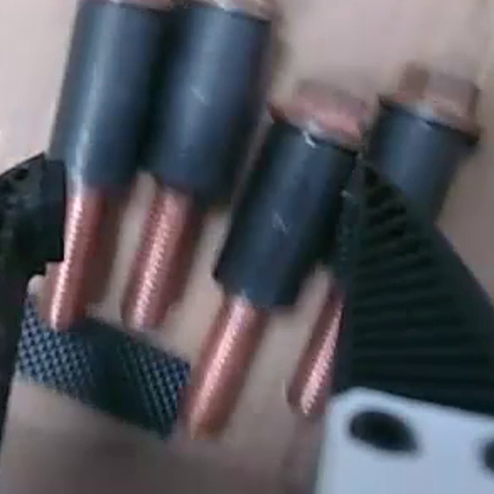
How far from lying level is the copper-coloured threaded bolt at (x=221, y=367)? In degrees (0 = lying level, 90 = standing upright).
1 deg
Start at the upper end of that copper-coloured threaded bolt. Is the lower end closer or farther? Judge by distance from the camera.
farther
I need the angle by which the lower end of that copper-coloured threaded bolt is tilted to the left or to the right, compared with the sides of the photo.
left by 20 deg
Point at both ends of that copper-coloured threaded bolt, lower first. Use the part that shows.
(x=195, y=438) and (x=246, y=300)
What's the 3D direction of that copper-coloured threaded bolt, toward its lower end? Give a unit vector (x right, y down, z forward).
(-0.35, 0.91, 0.24)
